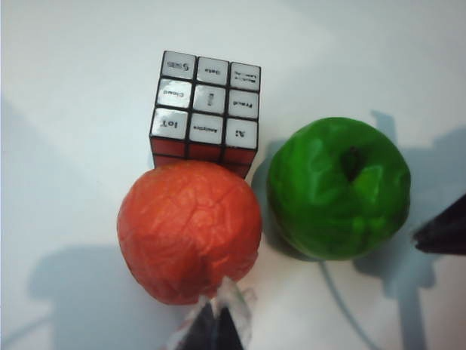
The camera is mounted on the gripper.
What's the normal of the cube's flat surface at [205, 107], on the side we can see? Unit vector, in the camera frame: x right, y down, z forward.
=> x=0.16, y=-0.38, z=-0.91
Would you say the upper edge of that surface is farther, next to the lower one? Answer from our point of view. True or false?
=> True.
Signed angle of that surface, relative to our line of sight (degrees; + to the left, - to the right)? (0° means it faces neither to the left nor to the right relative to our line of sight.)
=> -6
